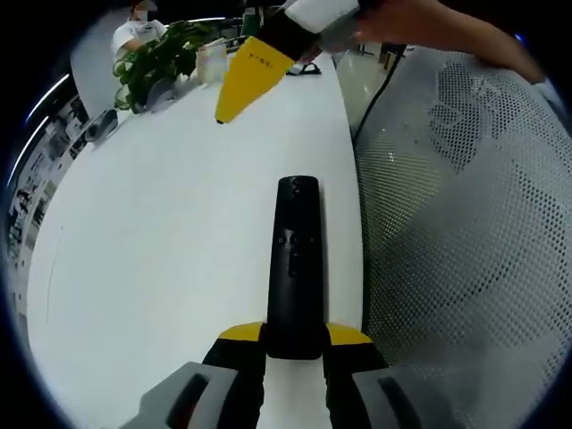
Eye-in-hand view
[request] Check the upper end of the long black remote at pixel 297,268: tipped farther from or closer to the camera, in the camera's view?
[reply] farther
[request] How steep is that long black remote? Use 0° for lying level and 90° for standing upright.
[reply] 4°
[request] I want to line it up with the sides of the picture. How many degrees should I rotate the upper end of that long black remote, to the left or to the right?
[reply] turn it 1° left
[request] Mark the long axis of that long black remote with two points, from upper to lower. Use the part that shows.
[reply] 299,176 and 295,359
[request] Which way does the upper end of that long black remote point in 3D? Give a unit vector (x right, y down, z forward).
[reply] [0.05, -0.88, 0.47]
